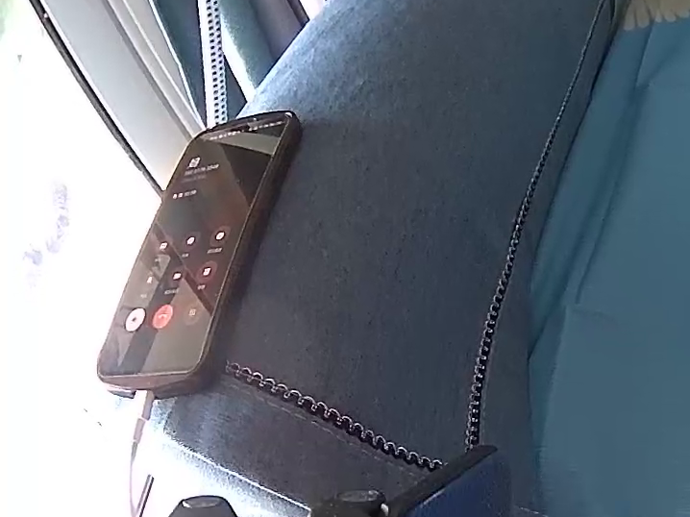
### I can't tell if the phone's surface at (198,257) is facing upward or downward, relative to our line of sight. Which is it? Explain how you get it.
Normal (right, down, forward): x=-0.39, y=-0.63, z=-0.67
Result: upward

